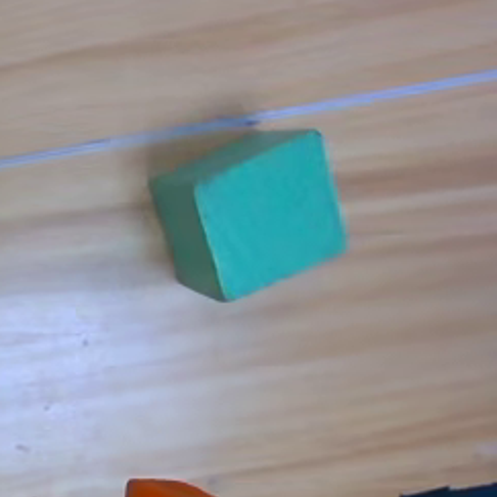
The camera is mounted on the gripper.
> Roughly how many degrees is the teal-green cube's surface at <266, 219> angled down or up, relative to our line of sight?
Down by 5 degrees.
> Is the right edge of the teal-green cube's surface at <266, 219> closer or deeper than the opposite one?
Deeper.
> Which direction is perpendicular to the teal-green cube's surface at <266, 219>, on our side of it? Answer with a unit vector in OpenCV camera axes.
x=0.39, y=0.10, z=-0.91
